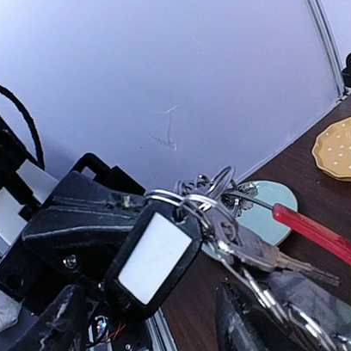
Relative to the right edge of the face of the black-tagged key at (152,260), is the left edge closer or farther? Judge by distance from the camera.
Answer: Farther
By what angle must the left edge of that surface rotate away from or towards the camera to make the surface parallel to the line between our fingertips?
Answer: Turn it towards the camera by 37 degrees
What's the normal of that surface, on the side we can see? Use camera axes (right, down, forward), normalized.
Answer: [-0.53, -0.17, -0.83]
